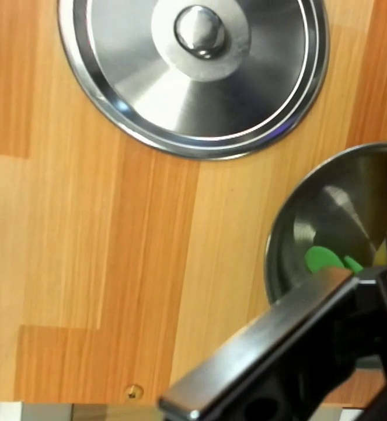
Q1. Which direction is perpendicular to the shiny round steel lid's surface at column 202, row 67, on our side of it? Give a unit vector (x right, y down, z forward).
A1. (-0.11, 0.21, -0.97)

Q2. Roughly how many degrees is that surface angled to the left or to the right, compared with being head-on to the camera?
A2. 5 degrees to the left

